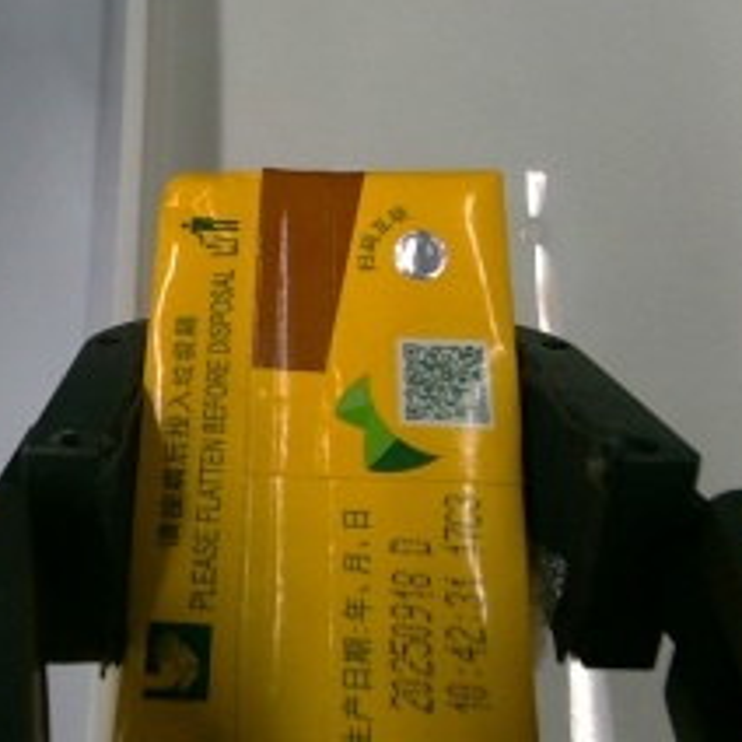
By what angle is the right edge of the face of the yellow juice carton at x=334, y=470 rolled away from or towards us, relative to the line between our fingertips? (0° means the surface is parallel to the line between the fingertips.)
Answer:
towards by 2 deg
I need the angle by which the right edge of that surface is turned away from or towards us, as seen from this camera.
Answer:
away by 4 deg
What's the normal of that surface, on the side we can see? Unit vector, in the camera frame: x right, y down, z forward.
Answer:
[0.12, -0.21, -0.97]
